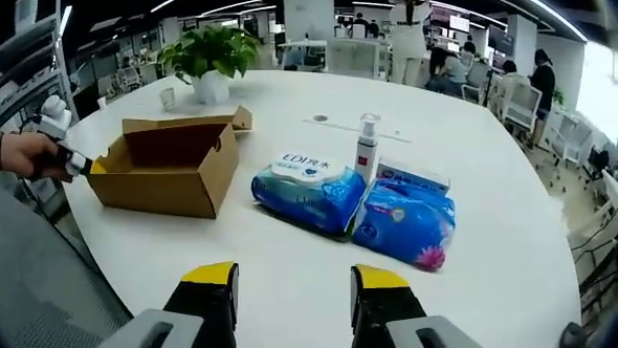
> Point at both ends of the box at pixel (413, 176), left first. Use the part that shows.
(378, 165) and (448, 187)
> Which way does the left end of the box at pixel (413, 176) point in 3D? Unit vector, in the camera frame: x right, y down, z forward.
[-0.86, -0.29, 0.41]
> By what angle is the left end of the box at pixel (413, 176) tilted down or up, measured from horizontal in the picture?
17° up
